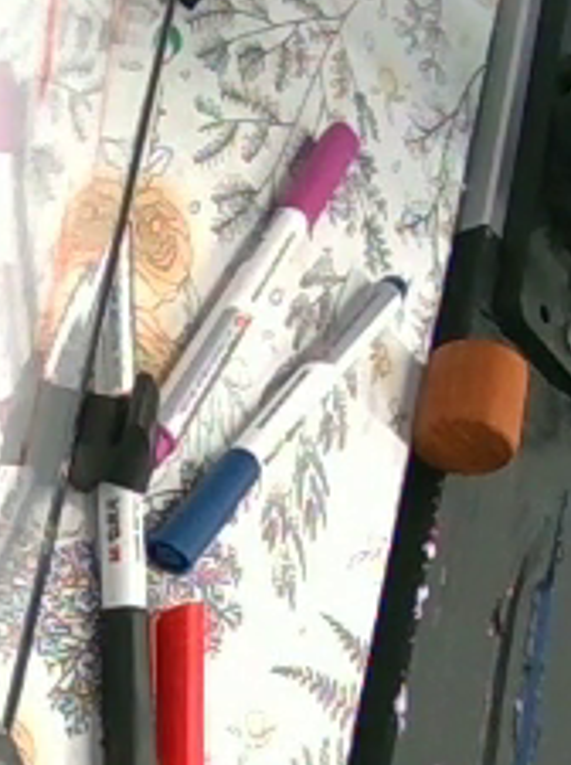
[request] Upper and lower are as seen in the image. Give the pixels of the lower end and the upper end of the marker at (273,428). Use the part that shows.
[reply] (156,566) and (396,282)
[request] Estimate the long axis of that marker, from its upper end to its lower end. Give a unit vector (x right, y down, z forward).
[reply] [-0.41, 0.49, -0.77]
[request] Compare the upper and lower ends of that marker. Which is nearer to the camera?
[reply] The lower end
